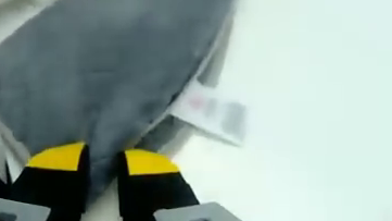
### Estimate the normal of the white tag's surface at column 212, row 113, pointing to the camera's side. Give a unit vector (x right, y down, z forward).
(0.05, -0.54, -0.84)

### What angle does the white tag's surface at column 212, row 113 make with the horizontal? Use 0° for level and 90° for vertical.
1 degree.

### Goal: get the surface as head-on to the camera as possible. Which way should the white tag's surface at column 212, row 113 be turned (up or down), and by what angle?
Turn it down by 32 degrees.

